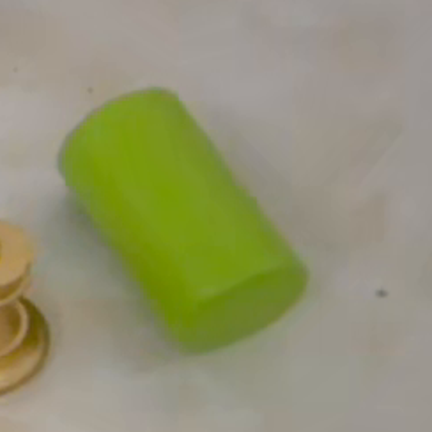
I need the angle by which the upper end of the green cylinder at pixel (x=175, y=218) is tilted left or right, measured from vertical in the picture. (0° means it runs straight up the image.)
left by 34°
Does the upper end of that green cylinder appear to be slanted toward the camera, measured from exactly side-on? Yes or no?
no
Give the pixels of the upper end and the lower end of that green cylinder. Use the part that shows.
(x=100, y=107) and (x=253, y=333)
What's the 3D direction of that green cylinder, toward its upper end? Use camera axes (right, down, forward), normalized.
(-0.49, -0.78, 0.39)
